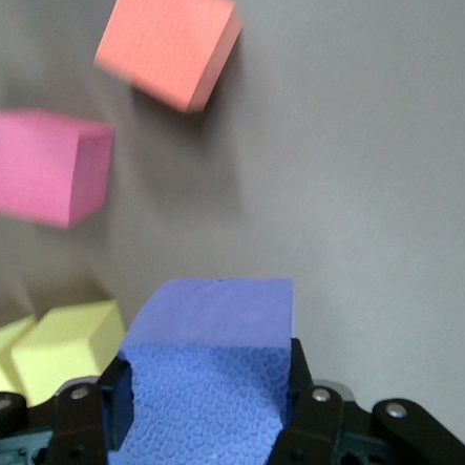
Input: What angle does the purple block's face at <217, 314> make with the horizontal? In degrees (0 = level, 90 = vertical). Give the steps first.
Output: Normal (right, down, forward): (-0.04, -0.96, -0.28)
Up: (-0.08, 0.31, -0.95)
Result: 88°.
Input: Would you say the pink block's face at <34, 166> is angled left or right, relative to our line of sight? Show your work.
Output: Normal (right, down, forward): (-0.08, 0.32, -0.95)
Result: Left.
